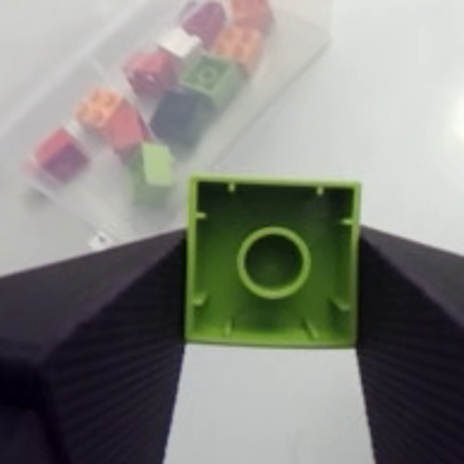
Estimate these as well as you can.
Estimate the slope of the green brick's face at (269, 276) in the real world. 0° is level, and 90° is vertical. 22 degrees
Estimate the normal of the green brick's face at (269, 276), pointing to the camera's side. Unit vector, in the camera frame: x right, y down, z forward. [0.00, -0.09, -1.00]
